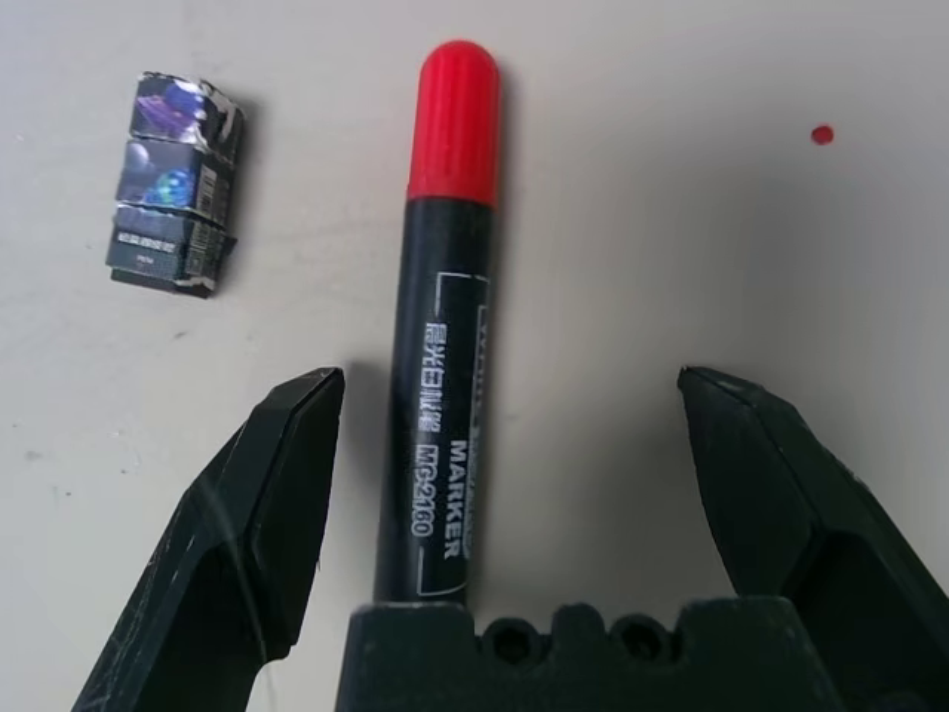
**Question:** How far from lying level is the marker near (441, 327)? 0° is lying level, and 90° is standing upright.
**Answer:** 1 deg

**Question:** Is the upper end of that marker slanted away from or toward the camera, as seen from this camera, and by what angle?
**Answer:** away by 5 deg

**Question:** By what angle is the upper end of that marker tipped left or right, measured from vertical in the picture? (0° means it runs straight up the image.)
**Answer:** right by 4 deg

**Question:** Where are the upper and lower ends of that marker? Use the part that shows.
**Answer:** (461, 41) and (422, 602)

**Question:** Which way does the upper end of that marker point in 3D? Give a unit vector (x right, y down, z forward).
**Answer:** (0.07, -1.00, 0.02)

